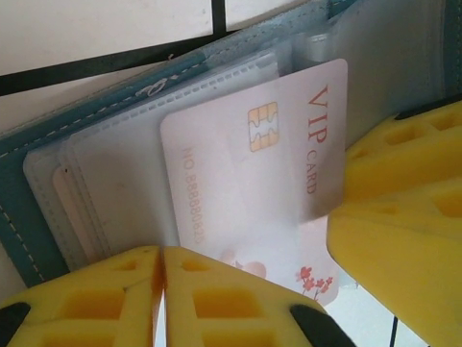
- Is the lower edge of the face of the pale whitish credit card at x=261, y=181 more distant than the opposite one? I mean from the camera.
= Yep.
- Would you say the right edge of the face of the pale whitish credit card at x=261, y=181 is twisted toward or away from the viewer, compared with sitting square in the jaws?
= Away from the viewer.
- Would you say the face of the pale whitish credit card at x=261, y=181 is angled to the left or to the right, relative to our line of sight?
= To the right.
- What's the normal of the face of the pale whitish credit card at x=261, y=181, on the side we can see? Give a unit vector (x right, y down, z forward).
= x=0.55, y=0.35, z=-0.76
